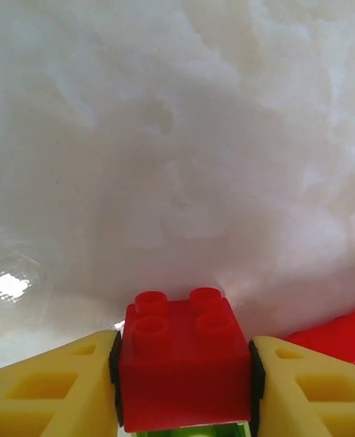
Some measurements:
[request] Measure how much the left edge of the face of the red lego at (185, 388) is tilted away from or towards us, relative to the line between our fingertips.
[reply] 4° towards.
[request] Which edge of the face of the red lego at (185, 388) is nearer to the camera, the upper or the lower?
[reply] Upper.
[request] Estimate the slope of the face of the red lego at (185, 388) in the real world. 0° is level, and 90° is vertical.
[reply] 3°.
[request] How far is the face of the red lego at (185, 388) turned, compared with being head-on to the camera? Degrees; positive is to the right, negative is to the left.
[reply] 5
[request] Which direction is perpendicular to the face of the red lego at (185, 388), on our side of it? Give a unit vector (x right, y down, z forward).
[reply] x=0.04, y=0.18, z=-0.98
